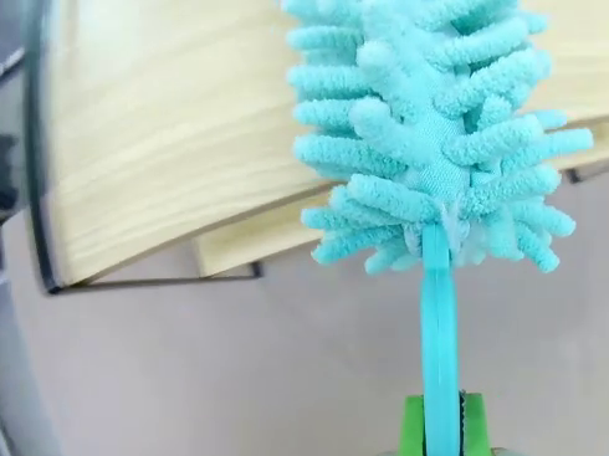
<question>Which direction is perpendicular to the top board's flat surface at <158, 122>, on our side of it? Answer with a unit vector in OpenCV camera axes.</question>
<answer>x=-0.21, y=-0.07, z=-0.97</answer>
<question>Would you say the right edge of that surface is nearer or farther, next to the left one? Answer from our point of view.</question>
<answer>Nearer</answer>
